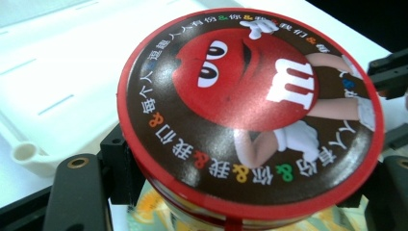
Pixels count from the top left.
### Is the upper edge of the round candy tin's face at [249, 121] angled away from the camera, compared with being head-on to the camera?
Yes

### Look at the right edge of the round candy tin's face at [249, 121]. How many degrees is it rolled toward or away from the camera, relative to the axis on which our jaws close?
Away by 1°

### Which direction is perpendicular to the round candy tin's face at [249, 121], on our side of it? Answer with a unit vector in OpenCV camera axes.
x=0.02, y=-0.51, z=-0.86

